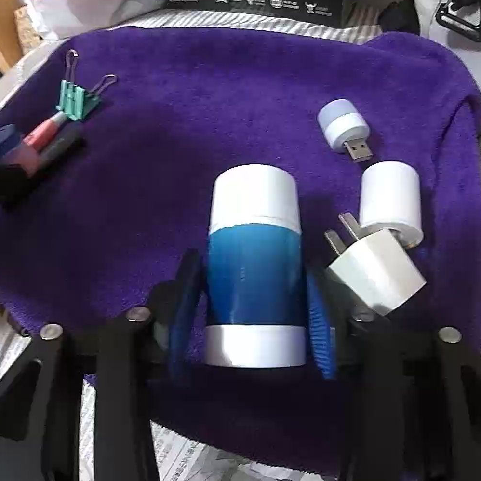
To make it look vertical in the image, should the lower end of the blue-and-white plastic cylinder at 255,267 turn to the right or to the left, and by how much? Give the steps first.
Ends: lower 256,368; upper 253,164
Result: Turn it to the left by 1 degree.
